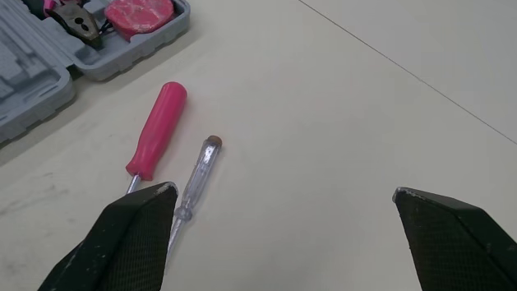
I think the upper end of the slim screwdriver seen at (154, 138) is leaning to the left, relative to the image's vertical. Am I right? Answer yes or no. No.
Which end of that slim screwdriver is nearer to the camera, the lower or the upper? Lower.
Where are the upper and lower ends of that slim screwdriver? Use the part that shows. (178, 83) and (130, 194)
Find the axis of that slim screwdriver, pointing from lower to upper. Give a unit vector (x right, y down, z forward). [0.25, -0.86, 0.43]
